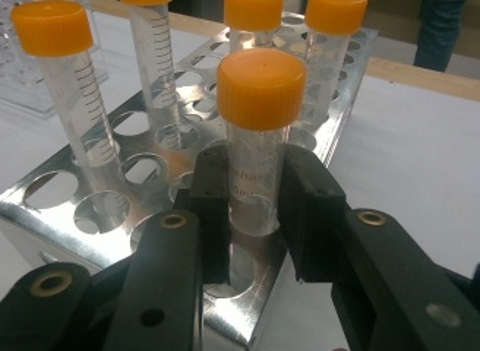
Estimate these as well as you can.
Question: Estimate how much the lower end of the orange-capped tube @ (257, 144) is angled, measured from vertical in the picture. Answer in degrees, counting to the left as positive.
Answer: 2

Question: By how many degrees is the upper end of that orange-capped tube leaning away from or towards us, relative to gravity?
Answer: 5 deg towards

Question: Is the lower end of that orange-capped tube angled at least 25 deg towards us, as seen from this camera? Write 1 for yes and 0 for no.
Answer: 0

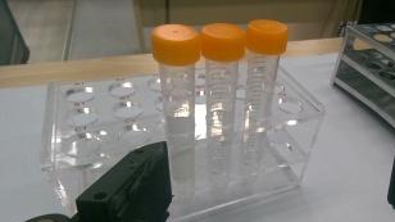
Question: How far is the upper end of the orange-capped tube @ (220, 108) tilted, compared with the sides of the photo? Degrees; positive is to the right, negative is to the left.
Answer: 1

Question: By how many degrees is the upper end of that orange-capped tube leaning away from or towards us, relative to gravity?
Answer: 0 deg

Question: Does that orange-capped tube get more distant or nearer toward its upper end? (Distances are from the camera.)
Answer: Nearer

